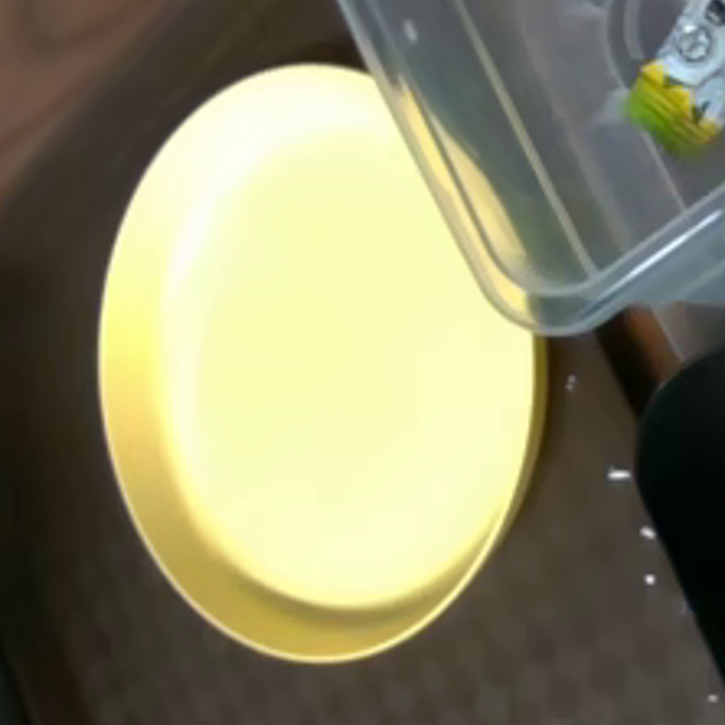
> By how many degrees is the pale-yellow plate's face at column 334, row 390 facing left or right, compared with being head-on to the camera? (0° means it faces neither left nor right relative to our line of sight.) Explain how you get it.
Normal (right, down, forward): [-0.67, -0.05, -0.74]
Result: left by 44°
